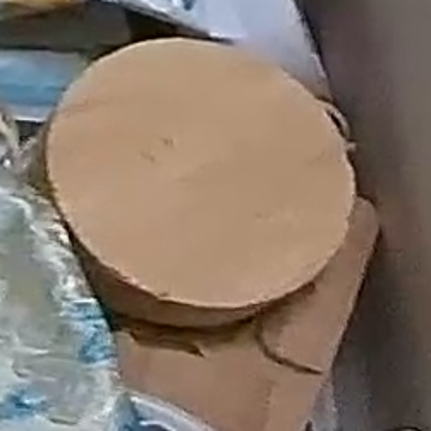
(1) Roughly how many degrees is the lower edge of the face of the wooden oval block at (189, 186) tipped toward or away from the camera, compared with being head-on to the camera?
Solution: 23° toward the camera.
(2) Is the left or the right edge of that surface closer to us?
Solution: The left edge.
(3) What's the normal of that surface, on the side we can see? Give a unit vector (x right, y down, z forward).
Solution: [0.37, -0.35, -0.86]
